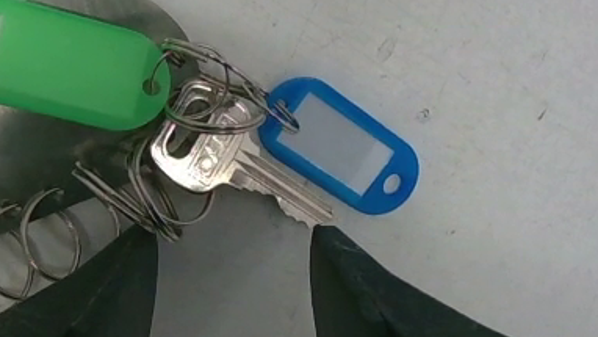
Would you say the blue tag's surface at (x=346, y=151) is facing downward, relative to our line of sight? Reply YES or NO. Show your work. Normal (right, down, forward): [0.33, 0.25, -0.91]
Result: YES
